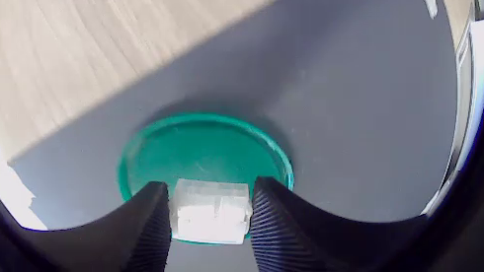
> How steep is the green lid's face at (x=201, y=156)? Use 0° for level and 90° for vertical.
2 degrees
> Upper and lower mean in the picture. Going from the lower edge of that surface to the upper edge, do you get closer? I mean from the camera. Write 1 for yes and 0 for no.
1
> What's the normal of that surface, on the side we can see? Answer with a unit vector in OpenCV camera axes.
x=0.09, y=0.34, z=-0.94
